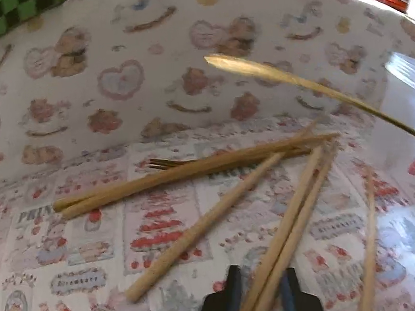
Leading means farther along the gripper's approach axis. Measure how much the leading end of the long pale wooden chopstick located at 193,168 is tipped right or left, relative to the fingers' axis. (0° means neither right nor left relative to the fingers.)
right by 67°
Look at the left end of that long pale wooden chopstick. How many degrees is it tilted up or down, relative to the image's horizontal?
down by 16°
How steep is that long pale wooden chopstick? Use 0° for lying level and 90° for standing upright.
2°
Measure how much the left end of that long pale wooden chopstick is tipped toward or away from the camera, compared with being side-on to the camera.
toward by 11°
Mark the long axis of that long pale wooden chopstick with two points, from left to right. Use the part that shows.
56,216 and 336,134
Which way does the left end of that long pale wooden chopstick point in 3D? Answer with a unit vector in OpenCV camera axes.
[-0.95, 0.25, -0.19]
